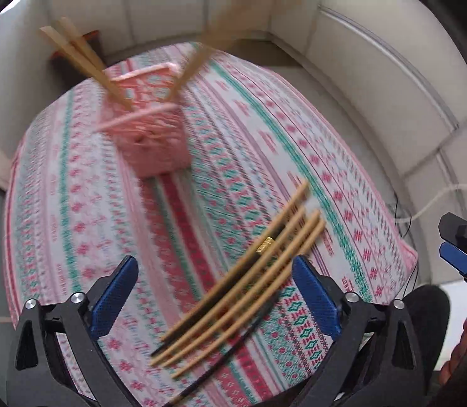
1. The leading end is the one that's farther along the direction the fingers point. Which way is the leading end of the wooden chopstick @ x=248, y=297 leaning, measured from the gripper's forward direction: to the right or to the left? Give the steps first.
Ends: right x=320, y=212; left x=162, y=367
Axis, left to right (right, down, forward): x=0.69, y=-0.65, z=0.31
Fingers: x=-0.10, y=-0.26, z=0.96
Result: to the right
